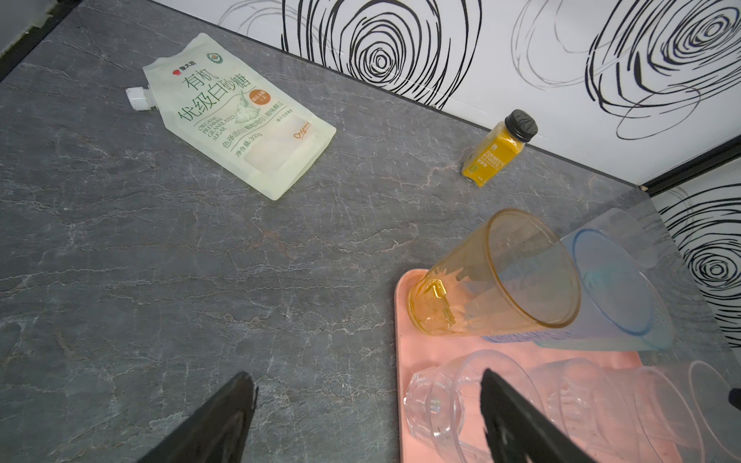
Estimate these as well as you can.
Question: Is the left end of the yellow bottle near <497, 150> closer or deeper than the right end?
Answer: deeper

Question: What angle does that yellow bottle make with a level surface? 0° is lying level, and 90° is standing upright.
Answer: 87 degrees

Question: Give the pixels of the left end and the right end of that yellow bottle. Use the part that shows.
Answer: <467, 180> and <531, 117>

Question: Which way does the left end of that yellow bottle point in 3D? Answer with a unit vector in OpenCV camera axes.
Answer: (-0.37, 0.47, 0.80)

